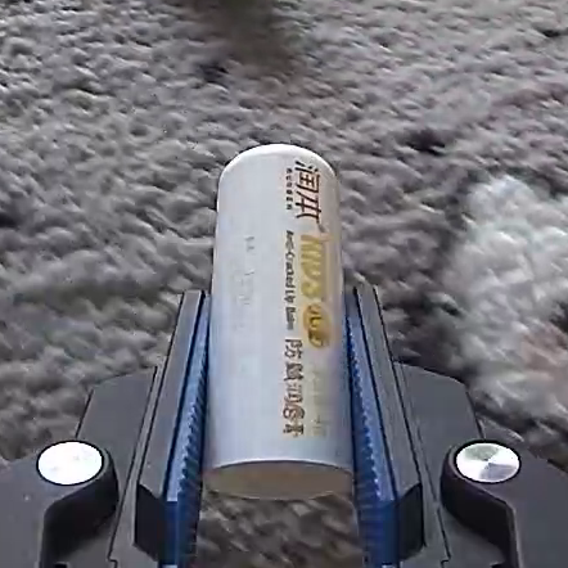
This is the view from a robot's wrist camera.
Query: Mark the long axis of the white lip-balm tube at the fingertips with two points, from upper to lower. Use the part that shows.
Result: (280, 144) and (269, 499)
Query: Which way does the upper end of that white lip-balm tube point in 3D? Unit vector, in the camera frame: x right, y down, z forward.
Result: x=0.02, y=-0.84, z=0.53
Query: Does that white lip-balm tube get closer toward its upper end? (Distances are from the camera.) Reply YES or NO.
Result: NO
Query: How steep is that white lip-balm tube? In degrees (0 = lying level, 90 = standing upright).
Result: 1°
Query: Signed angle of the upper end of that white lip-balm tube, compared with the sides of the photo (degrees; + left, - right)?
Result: -2
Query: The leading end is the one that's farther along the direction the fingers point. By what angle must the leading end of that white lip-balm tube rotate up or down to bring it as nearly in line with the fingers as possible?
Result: turn it 30° down
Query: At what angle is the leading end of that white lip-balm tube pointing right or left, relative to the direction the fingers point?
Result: 2° right
